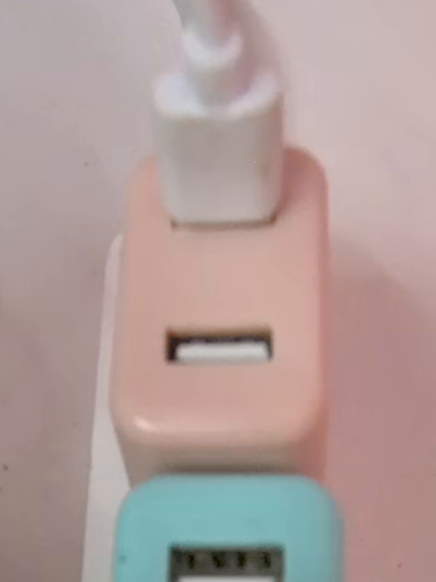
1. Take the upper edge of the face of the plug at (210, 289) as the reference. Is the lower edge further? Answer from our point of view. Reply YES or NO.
NO
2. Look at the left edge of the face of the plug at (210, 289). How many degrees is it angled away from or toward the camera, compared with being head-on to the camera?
8° away
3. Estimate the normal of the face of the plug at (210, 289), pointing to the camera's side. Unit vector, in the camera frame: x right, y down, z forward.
[-0.09, -0.66, -0.75]
